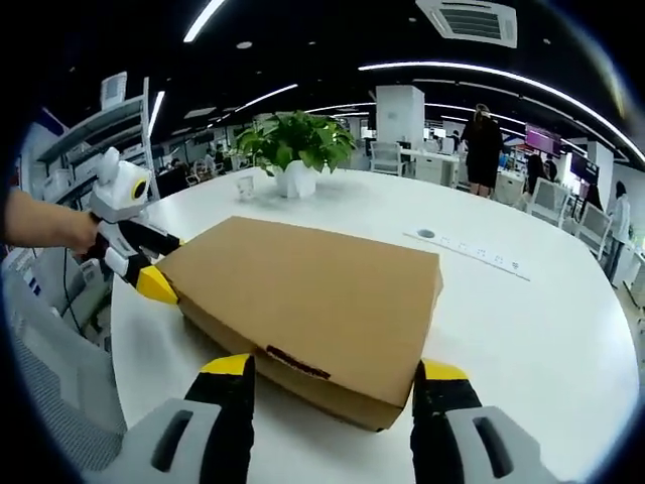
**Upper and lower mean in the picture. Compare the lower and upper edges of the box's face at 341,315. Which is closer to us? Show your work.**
Normal (right, down, forward): (-0.08, -0.87, -0.49)
Result: Lower

